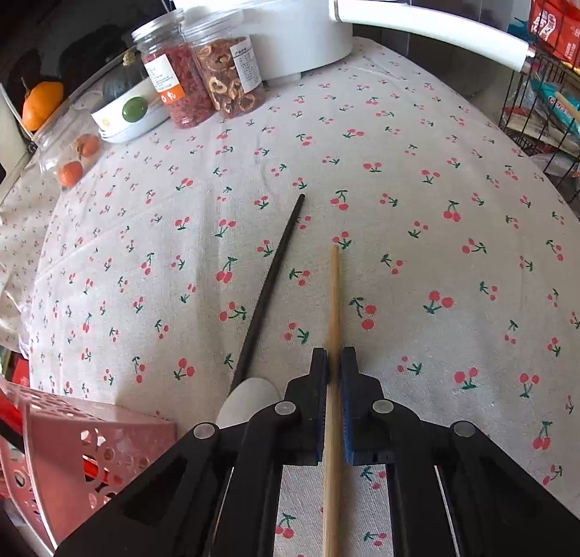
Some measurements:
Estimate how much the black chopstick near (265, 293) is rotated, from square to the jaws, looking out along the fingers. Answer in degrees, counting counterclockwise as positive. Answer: -17
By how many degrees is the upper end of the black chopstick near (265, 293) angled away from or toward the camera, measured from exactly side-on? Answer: 18° away
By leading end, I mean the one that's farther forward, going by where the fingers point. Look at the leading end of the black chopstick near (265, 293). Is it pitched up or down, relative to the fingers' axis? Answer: Up
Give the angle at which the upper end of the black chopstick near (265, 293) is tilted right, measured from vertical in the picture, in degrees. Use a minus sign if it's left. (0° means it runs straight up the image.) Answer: 19
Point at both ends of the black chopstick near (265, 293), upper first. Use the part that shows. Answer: (303, 194) and (235, 395)
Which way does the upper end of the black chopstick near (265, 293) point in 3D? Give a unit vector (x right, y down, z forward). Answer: [0.29, -0.89, 0.34]
